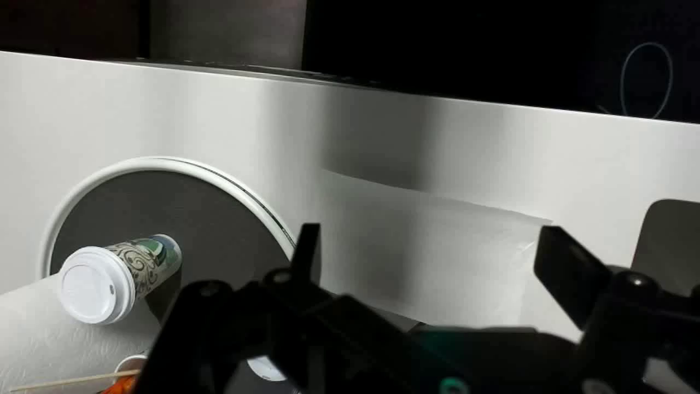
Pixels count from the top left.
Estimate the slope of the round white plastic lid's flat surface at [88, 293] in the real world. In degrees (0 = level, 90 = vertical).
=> 6 degrees.
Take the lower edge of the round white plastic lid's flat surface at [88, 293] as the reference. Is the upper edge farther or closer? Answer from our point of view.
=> Closer.
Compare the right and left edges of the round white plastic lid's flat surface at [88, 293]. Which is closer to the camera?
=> Right.
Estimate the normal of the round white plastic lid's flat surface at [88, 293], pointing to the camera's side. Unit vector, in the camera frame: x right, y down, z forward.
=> (-0.14, 0.19, -0.97)
